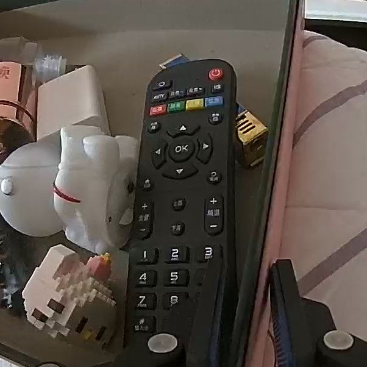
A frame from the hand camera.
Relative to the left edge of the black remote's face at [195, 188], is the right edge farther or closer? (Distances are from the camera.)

Closer

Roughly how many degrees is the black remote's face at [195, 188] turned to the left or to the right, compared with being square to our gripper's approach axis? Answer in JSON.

{"direction": "left", "degrees": 16}

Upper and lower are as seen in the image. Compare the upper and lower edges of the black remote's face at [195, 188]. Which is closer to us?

Lower

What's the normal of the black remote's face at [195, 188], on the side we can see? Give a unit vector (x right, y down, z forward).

x=-0.34, y=-0.42, z=-0.84

